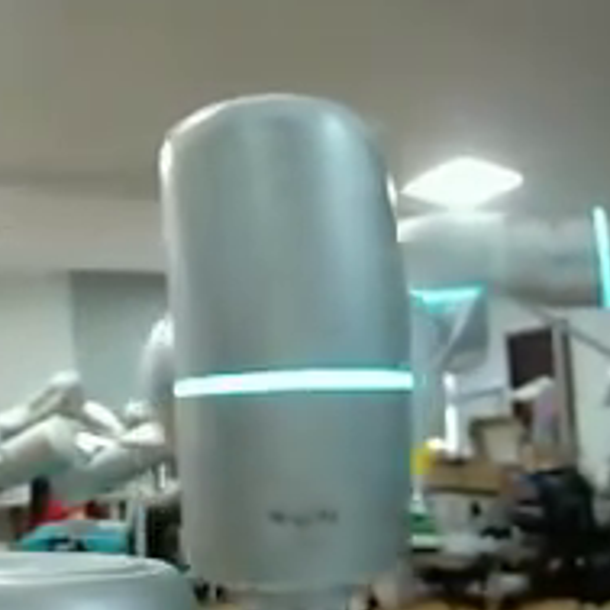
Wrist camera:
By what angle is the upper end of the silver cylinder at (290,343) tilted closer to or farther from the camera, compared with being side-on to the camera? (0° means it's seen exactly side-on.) 8° farther from the camera.
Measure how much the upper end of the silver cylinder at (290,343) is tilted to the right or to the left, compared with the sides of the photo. 2° to the left.
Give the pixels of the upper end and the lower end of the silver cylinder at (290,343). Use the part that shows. (267,96) and (288,591)
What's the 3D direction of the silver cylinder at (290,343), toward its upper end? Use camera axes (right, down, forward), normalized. (-0.04, -0.98, 0.17)
